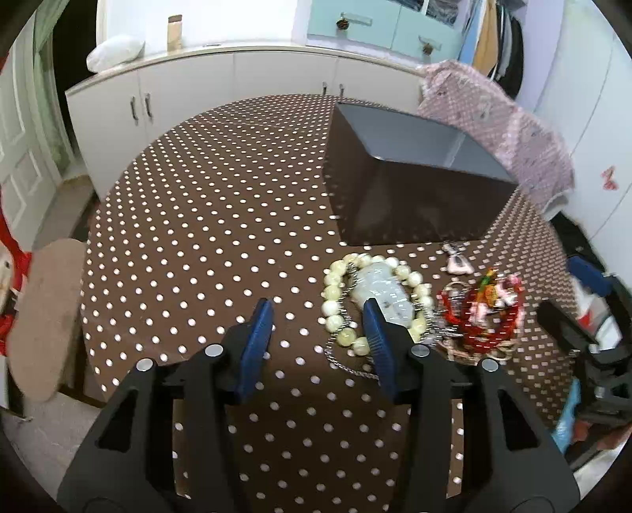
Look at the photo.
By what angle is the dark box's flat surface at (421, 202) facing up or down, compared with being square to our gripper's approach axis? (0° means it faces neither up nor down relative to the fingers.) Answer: 35 degrees down
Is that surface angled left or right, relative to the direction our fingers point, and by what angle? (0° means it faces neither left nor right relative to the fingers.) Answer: 10 degrees right
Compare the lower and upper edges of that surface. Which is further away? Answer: the lower edge
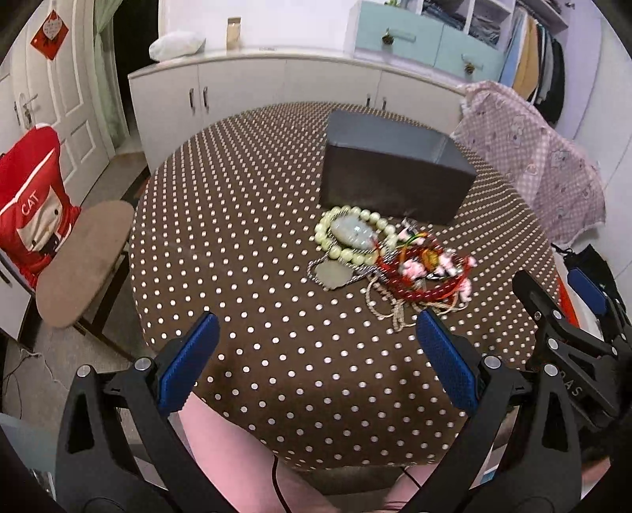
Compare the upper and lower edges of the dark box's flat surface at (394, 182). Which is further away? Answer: the lower edge
